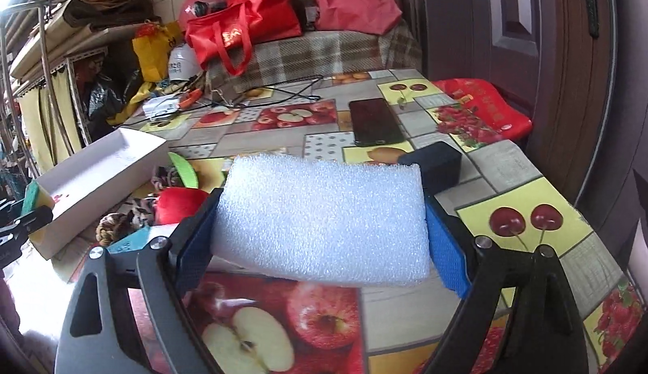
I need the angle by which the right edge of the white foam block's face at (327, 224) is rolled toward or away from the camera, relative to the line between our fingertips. Toward the camera by 1°.
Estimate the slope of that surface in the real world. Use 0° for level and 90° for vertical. 26°.
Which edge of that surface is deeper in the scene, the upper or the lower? The upper edge.
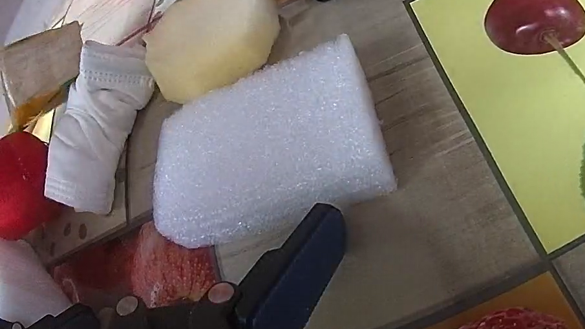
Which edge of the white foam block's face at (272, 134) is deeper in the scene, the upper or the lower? The upper edge.
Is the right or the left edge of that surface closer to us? The right edge.
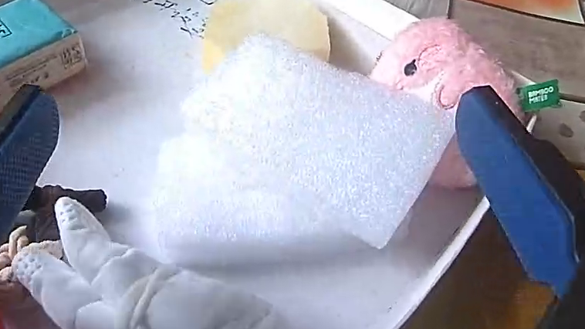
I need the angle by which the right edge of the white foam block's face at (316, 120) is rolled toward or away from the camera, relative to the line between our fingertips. Toward the camera by 8°.
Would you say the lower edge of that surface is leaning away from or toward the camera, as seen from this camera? Toward the camera.
